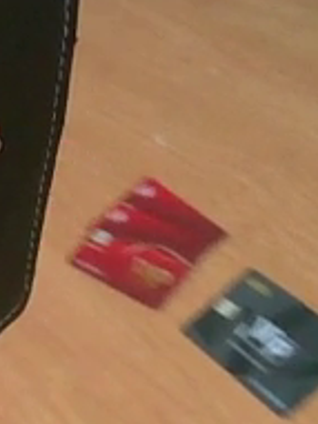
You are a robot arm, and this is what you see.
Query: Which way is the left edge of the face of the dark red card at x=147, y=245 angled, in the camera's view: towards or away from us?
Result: away from us
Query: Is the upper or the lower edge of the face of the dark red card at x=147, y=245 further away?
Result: the upper edge
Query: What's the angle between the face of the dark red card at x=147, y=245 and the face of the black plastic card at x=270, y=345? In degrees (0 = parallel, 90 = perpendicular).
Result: 0 degrees
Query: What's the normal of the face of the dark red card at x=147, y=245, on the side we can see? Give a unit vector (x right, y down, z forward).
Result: (-0.39, -0.58, -0.72)
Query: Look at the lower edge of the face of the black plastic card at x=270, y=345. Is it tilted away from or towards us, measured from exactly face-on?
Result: towards us
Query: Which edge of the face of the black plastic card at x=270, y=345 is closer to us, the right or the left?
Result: the right edge
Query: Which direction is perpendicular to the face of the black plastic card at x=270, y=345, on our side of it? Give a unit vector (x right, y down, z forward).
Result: (-0.40, -0.57, -0.72)
